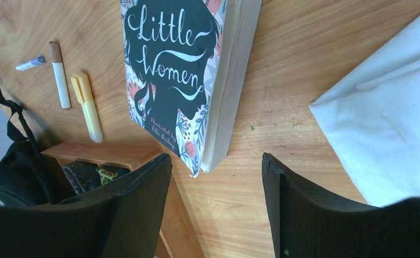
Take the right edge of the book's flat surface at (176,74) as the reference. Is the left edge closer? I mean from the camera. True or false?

False.

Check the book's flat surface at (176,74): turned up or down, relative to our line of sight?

Down.

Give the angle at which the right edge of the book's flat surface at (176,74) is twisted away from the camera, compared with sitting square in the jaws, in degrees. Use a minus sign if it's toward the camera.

-41

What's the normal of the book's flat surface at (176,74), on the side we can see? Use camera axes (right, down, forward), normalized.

x=-0.70, y=0.34, z=-0.63

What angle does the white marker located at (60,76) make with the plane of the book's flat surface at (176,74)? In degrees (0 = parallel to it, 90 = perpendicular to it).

1°.

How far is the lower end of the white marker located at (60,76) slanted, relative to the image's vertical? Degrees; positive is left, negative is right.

-11

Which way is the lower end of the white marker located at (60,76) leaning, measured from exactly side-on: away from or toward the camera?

Away.

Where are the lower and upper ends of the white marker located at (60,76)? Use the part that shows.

(66,109) and (53,41)

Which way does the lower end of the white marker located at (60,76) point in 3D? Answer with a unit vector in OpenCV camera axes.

x=-0.22, y=0.75, z=0.62

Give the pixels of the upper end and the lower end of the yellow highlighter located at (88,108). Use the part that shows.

(78,72) and (98,142)

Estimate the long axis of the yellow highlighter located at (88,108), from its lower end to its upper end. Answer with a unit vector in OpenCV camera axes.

x=0.03, y=-0.82, z=-0.57

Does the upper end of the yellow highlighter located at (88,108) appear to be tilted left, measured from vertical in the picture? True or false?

True.

